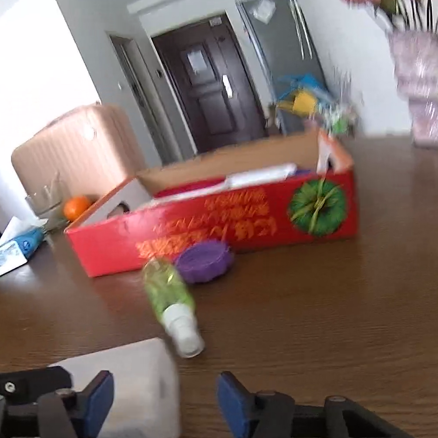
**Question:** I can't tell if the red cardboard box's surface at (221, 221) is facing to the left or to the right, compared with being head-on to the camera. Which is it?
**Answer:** Left.

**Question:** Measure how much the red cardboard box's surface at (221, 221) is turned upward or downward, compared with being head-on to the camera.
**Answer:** Down by 27°.

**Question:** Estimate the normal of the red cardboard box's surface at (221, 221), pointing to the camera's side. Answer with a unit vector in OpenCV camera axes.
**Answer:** (-0.15, 0.44, -0.89)

